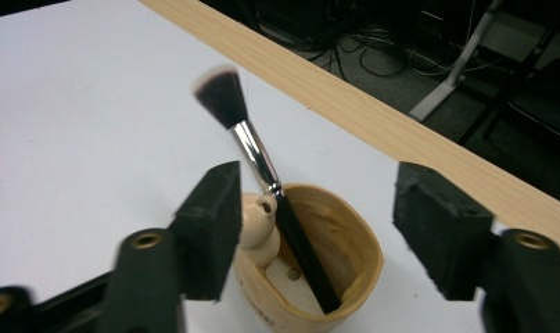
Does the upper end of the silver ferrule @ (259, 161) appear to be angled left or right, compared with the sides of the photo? Left.
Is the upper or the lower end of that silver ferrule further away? Upper.
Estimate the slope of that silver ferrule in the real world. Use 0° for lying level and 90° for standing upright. 24°.
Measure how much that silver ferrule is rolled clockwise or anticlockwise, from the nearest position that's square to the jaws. Anticlockwise by 30°.
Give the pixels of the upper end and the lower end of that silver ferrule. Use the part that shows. (239, 122) and (278, 199)
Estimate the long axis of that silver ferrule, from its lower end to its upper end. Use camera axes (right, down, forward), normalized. x=-0.45, y=-0.88, z=0.16
